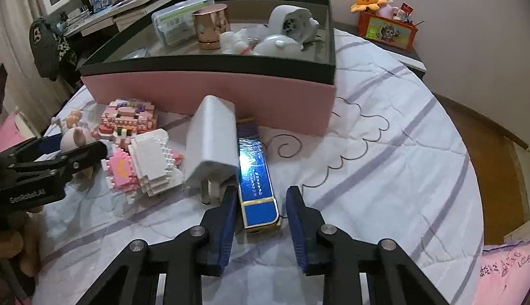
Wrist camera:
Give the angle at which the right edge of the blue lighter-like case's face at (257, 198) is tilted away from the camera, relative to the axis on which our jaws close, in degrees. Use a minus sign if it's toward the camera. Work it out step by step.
Normal (right, down, forward): (0.02, -0.56, -0.83)
Line between the fingertips: (1.00, 0.00, 0.02)
Result: 0
